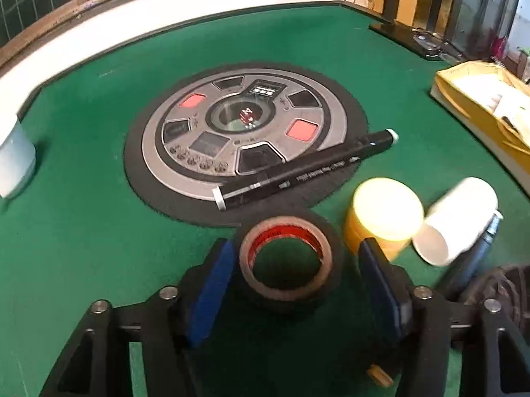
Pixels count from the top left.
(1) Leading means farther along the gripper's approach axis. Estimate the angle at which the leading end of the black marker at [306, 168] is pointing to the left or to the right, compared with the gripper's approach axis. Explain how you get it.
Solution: Ends: right [398, 135]; left [215, 202]
Axis, left to right (right, down, forward): [0.92, -0.35, 0.17]
Fingers: [0.10, -0.34, 0.93]
Result: 67° to the right.
